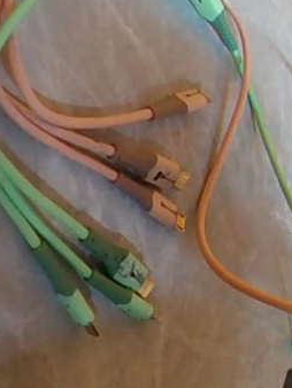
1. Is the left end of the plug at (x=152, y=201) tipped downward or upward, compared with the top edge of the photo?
Up
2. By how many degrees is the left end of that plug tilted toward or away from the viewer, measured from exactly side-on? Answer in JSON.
{"direction": "toward", "degrees": 35}
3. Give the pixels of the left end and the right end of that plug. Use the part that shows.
(x=118, y=176) and (x=186, y=228)
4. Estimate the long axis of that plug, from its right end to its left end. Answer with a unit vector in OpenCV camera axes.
x=-0.69, y=-0.46, z=-0.55
